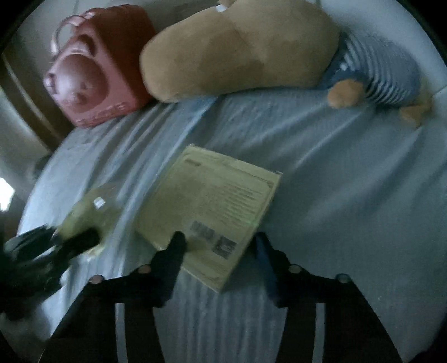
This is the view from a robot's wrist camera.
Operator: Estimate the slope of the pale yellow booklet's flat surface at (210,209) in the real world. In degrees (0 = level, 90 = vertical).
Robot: 5 deg
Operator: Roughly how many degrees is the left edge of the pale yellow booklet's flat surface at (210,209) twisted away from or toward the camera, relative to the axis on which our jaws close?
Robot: 17 deg away
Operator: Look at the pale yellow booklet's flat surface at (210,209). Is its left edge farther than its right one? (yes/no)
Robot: yes
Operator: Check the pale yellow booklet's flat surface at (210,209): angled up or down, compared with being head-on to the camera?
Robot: up
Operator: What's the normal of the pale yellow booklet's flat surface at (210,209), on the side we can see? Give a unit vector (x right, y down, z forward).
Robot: x=-0.27, y=-0.45, z=-0.85
